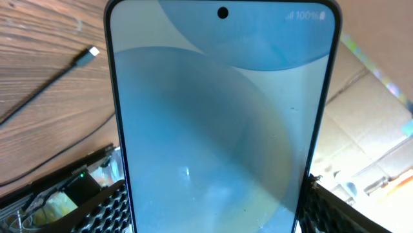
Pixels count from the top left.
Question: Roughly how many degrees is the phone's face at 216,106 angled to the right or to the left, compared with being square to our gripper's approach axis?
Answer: 1 degree left

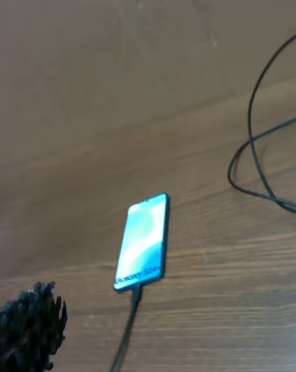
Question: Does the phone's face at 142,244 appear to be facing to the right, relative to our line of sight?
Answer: No

